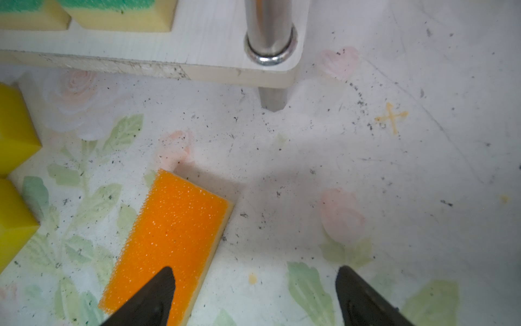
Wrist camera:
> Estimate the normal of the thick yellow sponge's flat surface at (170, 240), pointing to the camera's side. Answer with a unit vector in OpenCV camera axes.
[-0.08, -0.17, -0.98]
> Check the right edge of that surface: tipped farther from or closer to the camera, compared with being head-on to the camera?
closer to the camera
